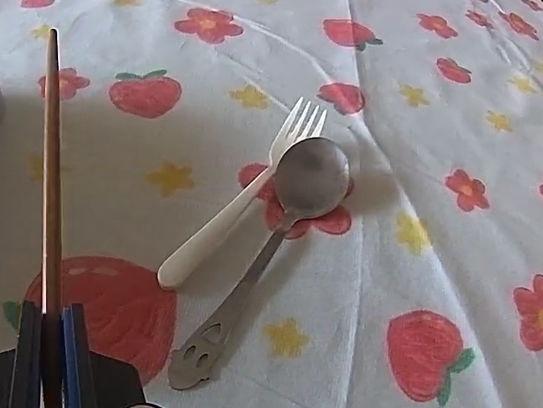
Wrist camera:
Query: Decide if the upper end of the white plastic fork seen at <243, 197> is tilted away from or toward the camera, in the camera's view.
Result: away
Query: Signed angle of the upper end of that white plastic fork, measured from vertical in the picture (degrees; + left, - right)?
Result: -39
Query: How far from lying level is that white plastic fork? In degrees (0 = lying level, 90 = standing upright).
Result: 1°
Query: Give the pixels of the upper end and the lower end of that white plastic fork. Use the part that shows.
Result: <316, 102> and <164, 289>
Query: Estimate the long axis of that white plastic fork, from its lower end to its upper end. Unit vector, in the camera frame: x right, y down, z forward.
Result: x=0.47, y=-0.61, z=0.64
